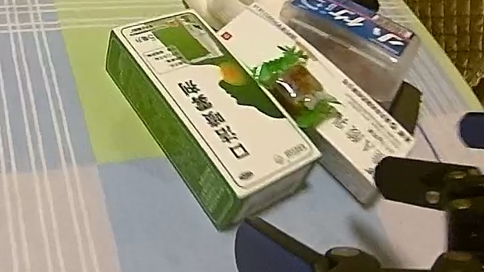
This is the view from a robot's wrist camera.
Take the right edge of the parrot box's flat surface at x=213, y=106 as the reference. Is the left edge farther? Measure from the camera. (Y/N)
N

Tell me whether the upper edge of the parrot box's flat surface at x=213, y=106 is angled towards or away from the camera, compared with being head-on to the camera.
Away from the camera

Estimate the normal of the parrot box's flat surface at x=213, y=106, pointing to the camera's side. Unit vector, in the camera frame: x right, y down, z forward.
(0.33, -0.60, -0.73)

